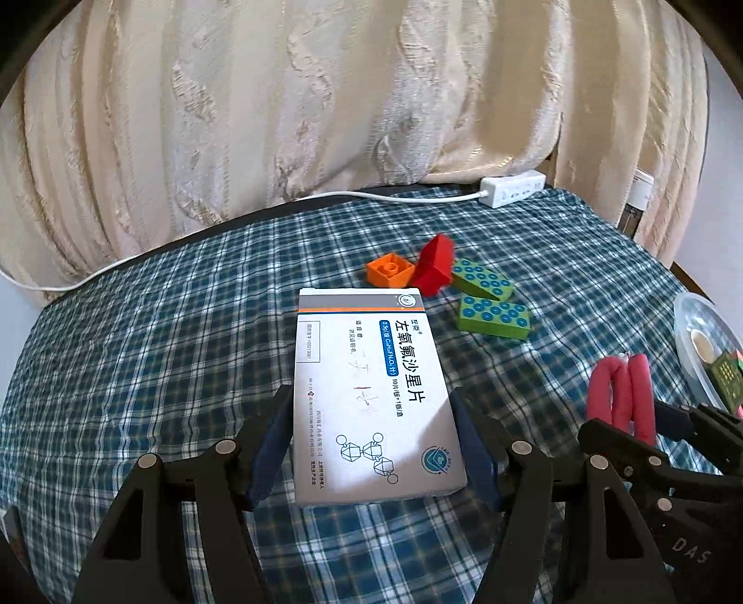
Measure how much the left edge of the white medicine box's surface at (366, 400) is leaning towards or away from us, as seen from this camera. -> Towards us by 7 degrees.
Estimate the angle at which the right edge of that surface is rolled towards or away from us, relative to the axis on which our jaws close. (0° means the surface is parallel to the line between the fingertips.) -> Away from us by 6 degrees.
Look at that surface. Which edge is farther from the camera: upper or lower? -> The upper edge.
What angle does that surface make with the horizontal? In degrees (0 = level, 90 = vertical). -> 11 degrees.
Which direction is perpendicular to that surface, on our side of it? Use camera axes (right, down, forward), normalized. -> [0.12, -0.67, -0.73]
